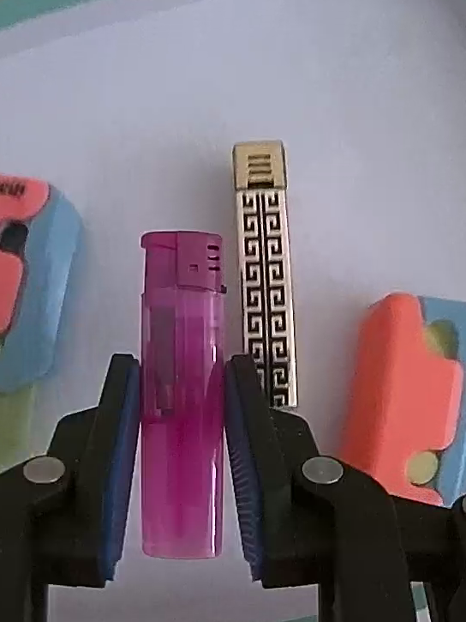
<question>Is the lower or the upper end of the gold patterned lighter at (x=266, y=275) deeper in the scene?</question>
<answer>The upper end</answer>
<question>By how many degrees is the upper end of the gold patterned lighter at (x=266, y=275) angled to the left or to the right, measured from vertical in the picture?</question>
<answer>4 degrees to the left</answer>
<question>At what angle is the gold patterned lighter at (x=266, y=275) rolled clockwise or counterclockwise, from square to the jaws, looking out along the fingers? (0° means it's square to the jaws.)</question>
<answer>2 degrees counterclockwise</answer>
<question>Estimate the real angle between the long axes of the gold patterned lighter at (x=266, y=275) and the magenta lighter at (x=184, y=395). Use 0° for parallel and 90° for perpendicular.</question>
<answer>7 degrees</answer>
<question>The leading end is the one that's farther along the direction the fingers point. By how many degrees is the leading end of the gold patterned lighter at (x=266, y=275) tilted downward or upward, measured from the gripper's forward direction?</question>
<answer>58 degrees upward</answer>
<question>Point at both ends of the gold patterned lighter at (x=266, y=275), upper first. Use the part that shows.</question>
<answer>(x=255, y=141) and (x=274, y=409)</answer>
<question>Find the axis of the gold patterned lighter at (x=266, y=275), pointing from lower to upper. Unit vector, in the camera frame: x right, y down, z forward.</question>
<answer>[-0.05, -0.99, 0.14]</answer>
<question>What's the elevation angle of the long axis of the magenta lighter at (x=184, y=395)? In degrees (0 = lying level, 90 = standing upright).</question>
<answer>6 degrees</answer>
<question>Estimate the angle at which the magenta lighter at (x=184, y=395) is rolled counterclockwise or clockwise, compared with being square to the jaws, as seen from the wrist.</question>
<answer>1 degree clockwise</answer>
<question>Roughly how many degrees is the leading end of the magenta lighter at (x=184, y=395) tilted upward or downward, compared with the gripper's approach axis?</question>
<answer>65 degrees upward</answer>
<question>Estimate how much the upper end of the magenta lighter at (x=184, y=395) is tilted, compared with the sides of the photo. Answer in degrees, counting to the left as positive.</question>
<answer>-1</answer>
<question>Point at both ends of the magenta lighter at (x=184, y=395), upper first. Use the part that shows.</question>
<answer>(x=186, y=230) and (x=181, y=559)</answer>
